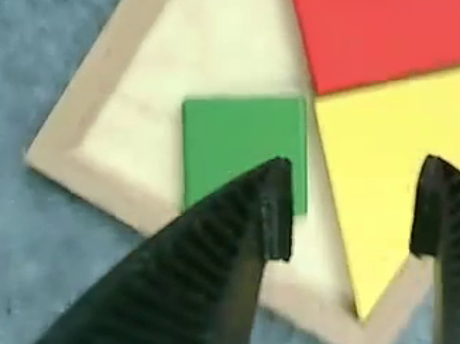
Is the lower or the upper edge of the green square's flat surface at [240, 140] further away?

lower

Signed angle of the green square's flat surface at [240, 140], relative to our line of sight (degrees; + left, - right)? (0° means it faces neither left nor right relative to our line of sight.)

7

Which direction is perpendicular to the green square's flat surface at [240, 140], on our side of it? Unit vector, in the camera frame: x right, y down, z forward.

[-0.13, 0.26, -0.96]

